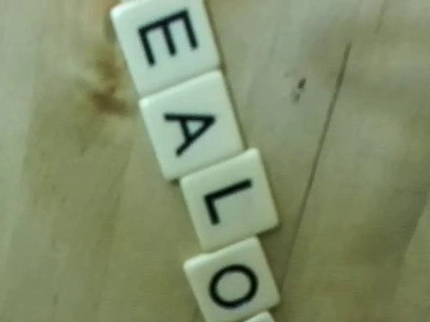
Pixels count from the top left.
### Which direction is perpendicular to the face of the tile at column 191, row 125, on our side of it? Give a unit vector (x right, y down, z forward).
(0.07, 0.20, -0.98)

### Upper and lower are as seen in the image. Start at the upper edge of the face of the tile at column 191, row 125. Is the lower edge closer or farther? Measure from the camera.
farther

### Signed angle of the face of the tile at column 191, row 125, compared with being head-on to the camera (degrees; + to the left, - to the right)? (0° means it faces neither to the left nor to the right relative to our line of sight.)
-2

